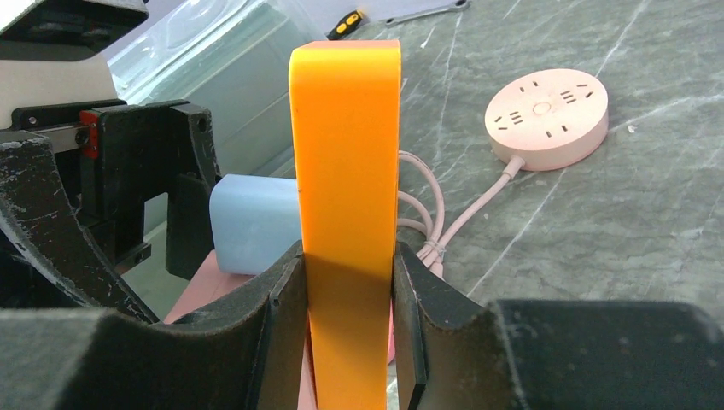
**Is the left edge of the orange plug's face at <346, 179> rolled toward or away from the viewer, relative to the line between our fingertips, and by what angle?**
away by 2°

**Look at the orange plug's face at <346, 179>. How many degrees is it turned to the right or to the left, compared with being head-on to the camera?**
left by 6°

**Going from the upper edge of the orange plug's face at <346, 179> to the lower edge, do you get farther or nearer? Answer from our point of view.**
farther

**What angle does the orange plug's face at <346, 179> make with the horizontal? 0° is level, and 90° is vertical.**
70°

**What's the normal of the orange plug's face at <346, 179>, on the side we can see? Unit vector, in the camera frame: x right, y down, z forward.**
[-0.06, 0.52, -0.85]

